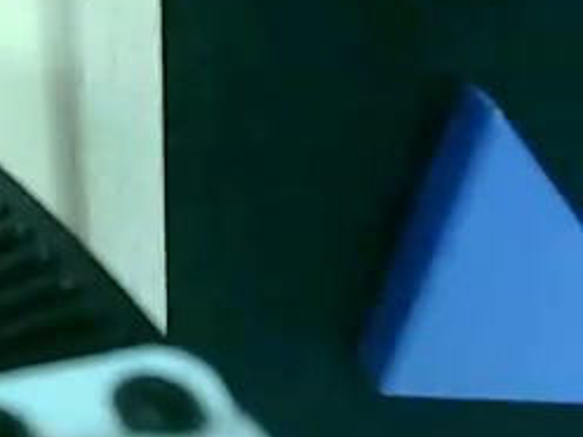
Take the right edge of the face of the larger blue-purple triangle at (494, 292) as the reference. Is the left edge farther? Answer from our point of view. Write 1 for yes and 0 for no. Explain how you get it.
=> Normal (right, down, forward): x=0.36, y=0.62, z=-0.70
Result: 0
